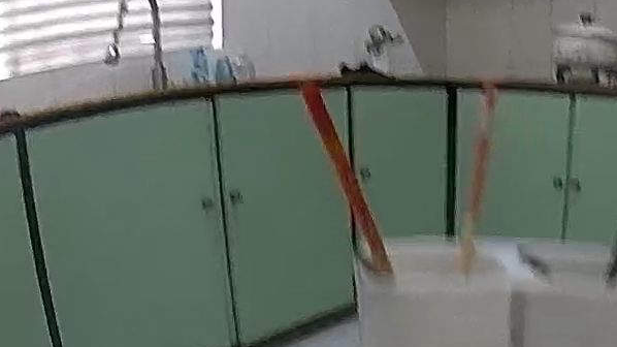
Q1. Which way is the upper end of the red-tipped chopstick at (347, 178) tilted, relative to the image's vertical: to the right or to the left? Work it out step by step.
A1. Ends: upper (305, 82); lower (388, 275)
Result: left

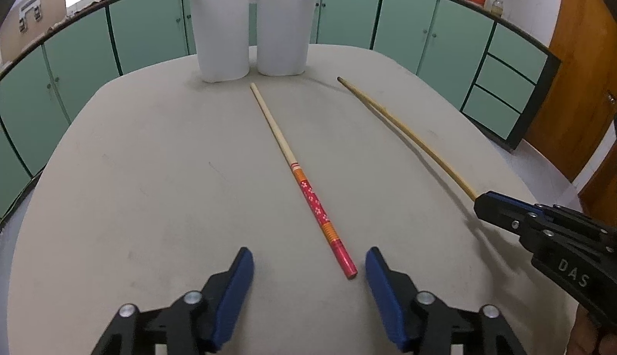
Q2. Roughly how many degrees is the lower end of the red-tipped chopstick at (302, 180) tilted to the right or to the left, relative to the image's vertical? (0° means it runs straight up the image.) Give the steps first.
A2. Ends: lower (353, 278); upper (251, 83)
Result: right by 28°

